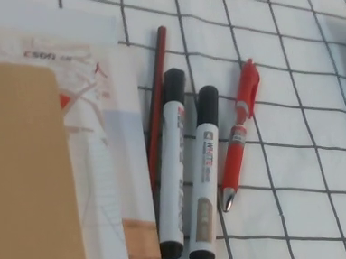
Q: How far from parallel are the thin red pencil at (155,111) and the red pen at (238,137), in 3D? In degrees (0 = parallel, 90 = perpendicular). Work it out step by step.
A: Ends: upper (161,26); lower (150,190)
Axis, lower to upper (right, down, forward): x=0.04, y=-0.76, z=0.65
Other ends: upper (253,59); lower (224,211)
Other axis, lower to upper: x=0.20, y=-0.71, z=0.67
Result: 10°
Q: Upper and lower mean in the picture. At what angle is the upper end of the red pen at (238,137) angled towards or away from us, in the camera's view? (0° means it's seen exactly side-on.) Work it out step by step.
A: Ends: upper (253,59); lower (224,211)
Axis, lower to upper (right, down, forward): x=0.20, y=-0.71, z=0.67
Result: 44° away
